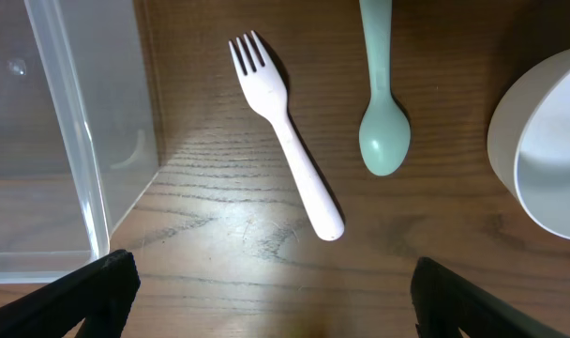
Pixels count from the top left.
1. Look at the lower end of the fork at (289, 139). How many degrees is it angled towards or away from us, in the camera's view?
away from us by 19 degrees
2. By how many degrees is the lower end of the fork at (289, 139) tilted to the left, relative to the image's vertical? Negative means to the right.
-25
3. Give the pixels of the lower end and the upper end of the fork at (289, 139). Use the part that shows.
(335, 239) and (240, 35)
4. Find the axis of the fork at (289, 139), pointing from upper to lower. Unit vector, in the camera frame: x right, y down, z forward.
x=0.41, y=0.84, z=0.37
